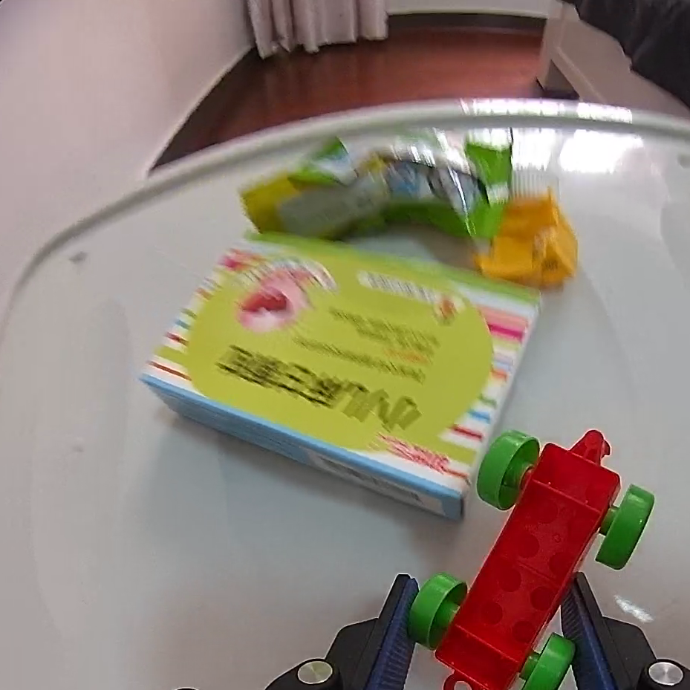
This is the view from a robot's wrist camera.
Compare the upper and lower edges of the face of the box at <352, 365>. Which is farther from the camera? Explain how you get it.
Normal (right, down, forward): (-0.22, -0.58, -0.79)
Result: Upper.
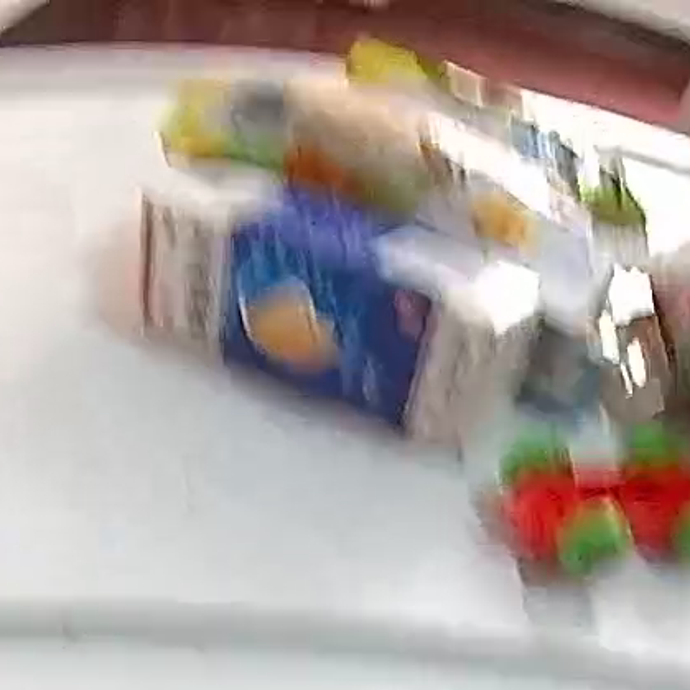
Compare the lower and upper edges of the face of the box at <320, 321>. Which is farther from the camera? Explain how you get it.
Normal (right, down, forward): (-0.50, 0.29, -0.81)
Result: Lower.
